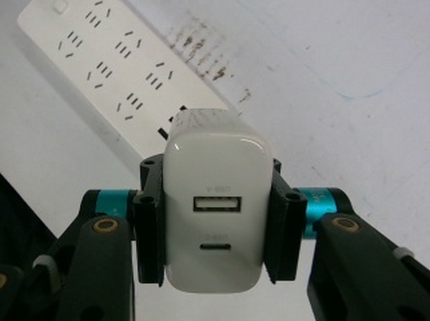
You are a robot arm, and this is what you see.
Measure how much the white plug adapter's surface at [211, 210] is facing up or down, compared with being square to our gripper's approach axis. up by 2°
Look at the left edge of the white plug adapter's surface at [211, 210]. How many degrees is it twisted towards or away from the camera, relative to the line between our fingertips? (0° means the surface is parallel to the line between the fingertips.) 0°
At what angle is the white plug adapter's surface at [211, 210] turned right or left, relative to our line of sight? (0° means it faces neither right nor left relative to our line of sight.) right by 7°
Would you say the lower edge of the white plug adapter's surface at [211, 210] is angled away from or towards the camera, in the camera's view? away from the camera
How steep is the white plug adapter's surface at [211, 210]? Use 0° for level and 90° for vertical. 17°
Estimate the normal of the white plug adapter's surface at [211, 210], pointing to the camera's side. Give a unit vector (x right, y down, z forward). x=0.13, y=0.27, z=-0.95
